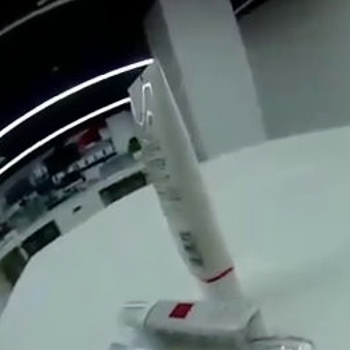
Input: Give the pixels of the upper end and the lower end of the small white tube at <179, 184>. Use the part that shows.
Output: <141, 66> and <224, 303>
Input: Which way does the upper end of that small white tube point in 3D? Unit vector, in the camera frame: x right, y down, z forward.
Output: x=-0.34, y=-0.93, z=-0.14
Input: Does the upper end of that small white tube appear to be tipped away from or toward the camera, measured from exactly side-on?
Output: Toward the camera
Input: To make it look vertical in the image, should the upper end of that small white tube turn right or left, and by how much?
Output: Turn it right by 19 degrees
